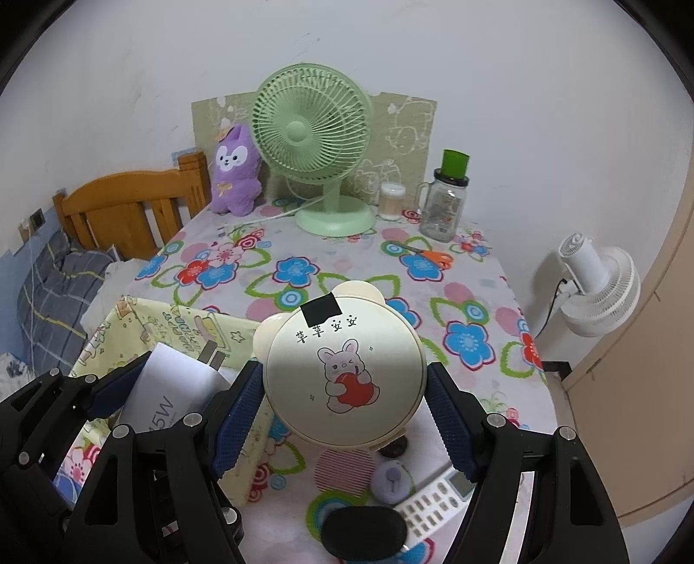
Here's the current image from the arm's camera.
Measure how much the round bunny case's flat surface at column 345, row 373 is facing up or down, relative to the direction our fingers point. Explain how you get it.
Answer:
Normal (right, down, forward): (-0.01, -0.54, -0.84)
Fingers: (-0.01, -0.20, 0.98)
Result: 44 degrees up
